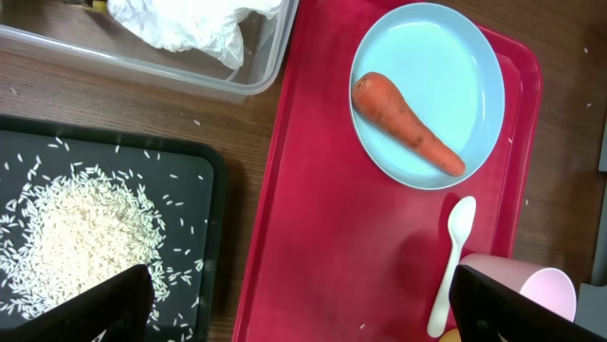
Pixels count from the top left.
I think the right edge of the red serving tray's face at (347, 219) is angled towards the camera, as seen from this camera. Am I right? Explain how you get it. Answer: Normal (right, down, forward): [0.27, 0.02, -0.96]
Result: No
